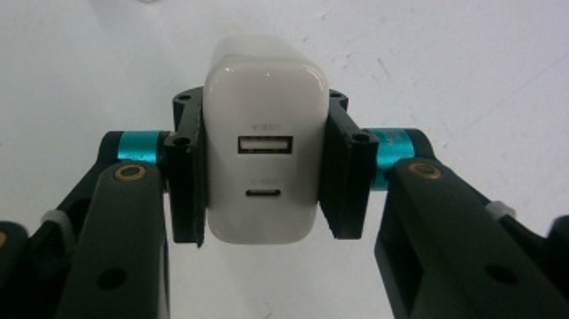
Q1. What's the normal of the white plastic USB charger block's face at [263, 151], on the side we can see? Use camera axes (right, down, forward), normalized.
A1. (0.15, 0.40, -0.91)

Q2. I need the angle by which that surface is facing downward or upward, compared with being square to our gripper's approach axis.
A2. Down by 2°.

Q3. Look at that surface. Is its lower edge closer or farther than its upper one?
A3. Farther.

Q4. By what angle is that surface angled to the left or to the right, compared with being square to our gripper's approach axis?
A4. 0°.

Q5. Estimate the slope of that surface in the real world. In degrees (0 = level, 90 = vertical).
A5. 28°.

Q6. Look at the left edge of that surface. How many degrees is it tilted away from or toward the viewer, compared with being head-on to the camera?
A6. Toward by 6°.

